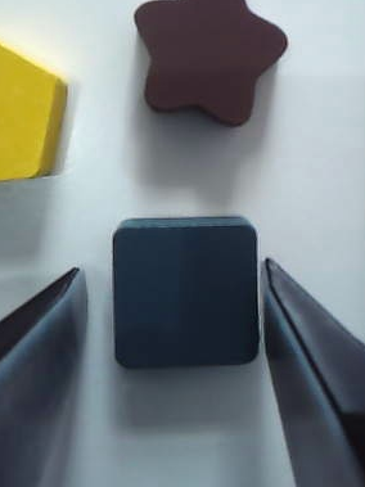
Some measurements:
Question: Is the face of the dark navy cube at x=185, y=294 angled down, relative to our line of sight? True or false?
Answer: True

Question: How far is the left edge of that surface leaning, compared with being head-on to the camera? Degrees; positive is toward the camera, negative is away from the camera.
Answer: -1

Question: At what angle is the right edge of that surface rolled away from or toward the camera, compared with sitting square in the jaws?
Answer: 1 deg toward the camera

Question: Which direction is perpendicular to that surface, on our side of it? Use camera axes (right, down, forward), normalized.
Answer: [-0.03, 0.19, -0.98]

